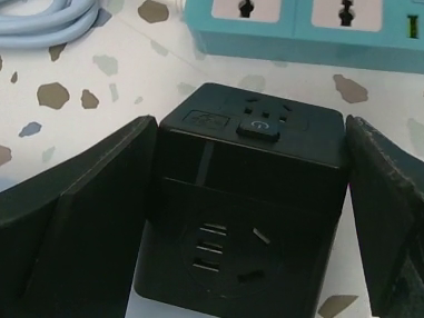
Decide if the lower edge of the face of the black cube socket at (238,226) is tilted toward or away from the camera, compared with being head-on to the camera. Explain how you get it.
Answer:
Normal (right, down, forward): [-0.24, 0.33, -0.91]
Result: away from the camera
